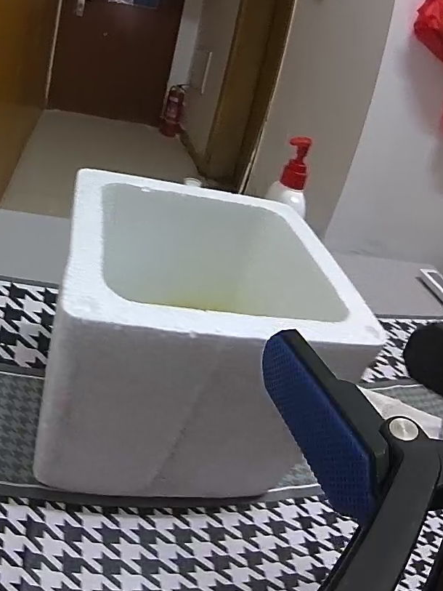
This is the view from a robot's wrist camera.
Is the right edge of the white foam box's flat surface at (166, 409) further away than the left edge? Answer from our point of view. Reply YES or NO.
YES
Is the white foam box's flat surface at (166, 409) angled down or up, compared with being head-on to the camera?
down
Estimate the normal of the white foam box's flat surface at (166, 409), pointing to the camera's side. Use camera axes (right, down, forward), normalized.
(0.23, 0.61, -0.76)
